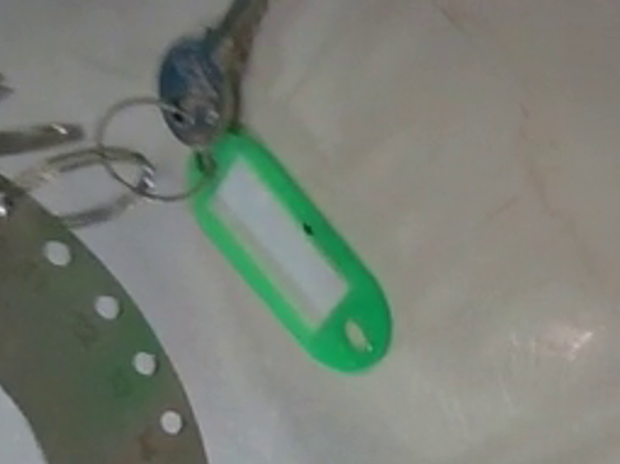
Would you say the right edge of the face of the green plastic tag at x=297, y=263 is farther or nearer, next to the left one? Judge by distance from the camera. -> nearer
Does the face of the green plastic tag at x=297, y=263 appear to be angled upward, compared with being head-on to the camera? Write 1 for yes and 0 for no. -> 0
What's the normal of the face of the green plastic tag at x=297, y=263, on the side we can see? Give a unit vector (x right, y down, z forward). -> [-0.69, 0.24, -0.68]
